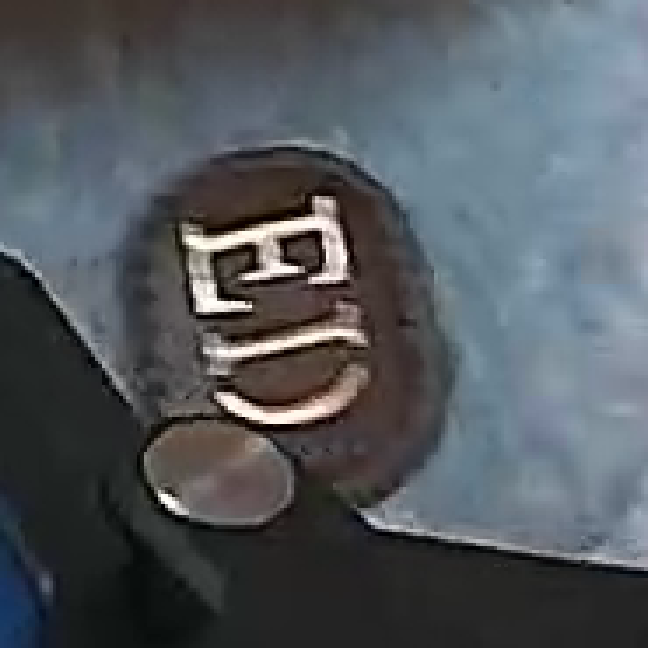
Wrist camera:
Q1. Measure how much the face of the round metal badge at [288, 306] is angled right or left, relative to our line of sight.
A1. Right by 10°

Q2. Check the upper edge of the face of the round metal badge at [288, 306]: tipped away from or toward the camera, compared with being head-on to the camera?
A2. Away

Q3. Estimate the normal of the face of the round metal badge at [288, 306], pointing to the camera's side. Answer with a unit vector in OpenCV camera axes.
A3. (0.17, -0.44, -0.88)

